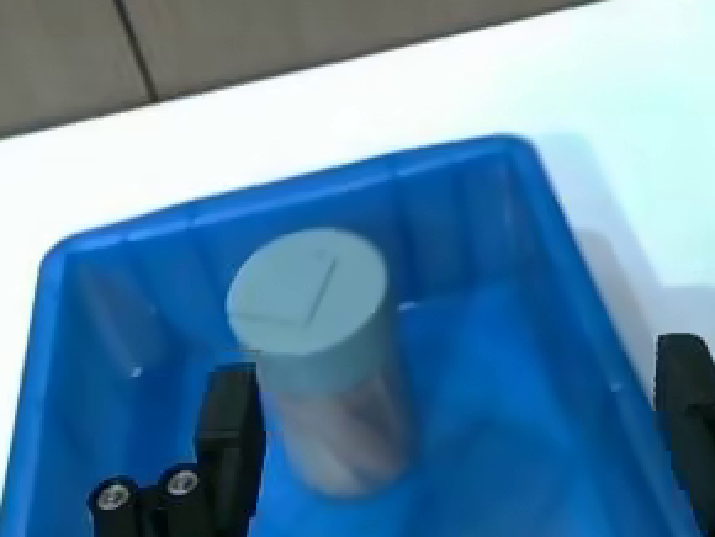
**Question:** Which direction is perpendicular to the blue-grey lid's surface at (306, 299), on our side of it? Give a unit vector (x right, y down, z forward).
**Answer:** (-0.13, -0.66, -0.74)

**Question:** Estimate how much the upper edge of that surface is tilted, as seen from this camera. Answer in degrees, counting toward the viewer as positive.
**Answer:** -40

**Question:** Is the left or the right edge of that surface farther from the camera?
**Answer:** The left edge

